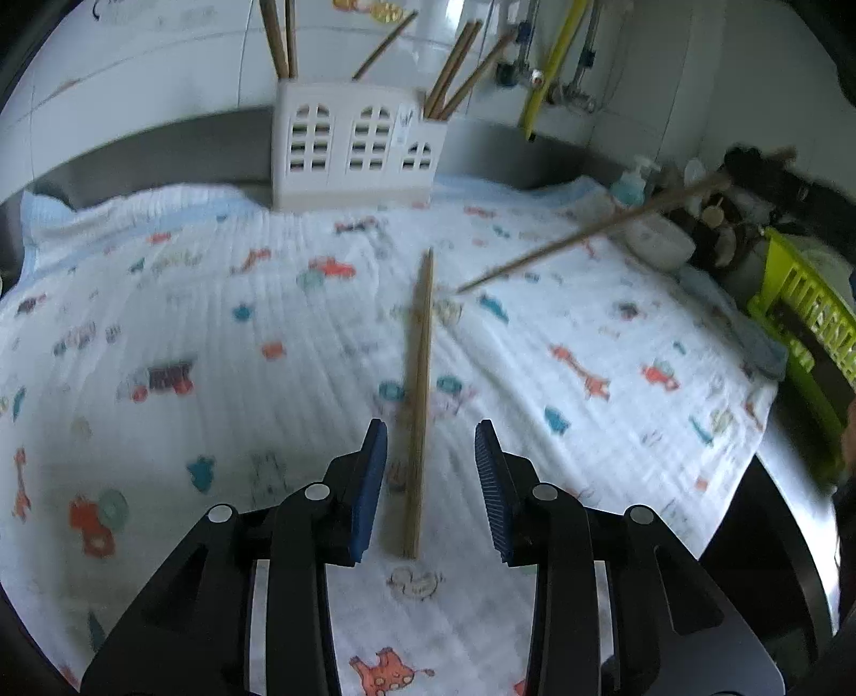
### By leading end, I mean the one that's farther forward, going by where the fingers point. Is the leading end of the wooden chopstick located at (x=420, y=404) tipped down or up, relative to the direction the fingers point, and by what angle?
30° up.

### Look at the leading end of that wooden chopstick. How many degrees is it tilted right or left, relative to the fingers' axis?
2° right.

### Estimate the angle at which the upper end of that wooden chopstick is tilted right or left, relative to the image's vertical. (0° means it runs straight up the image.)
4° right.

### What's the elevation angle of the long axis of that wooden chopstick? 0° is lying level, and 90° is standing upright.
1°.

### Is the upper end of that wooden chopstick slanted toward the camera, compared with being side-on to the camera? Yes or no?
No.

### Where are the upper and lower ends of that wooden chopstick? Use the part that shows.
(x=431, y=248) and (x=411, y=559)

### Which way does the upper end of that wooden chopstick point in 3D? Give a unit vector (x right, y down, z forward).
(0.04, -0.71, 0.70)

